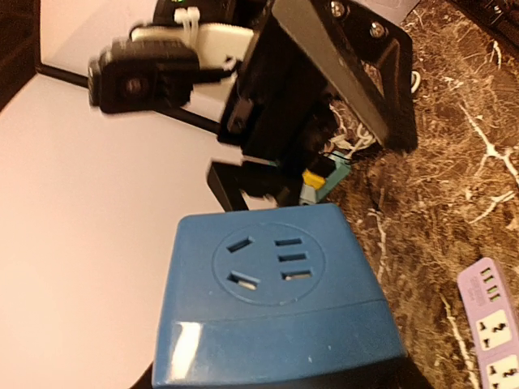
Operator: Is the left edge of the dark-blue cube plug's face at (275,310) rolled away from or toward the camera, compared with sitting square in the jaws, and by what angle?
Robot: 1 degree away from the camera
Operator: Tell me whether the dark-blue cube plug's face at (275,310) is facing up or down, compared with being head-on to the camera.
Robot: up
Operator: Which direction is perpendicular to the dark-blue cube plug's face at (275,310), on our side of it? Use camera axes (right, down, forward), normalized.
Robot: x=-0.03, y=-0.83, z=-0.56
